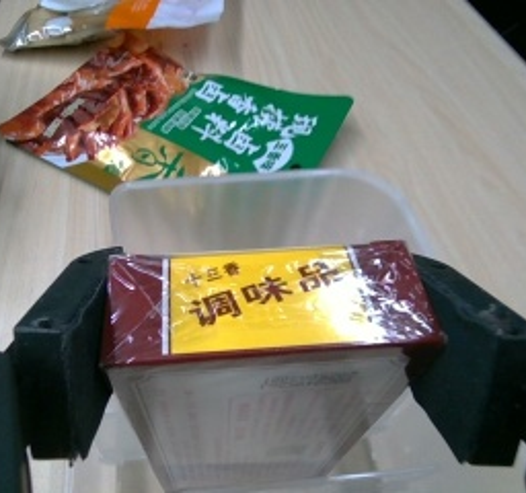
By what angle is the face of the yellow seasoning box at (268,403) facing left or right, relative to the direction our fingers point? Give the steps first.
Normal (right, down, forward): (0.15, 0.77, -0.62)
Fingers: (-0.11, -0.31, 0.94)
Result: right by 5°
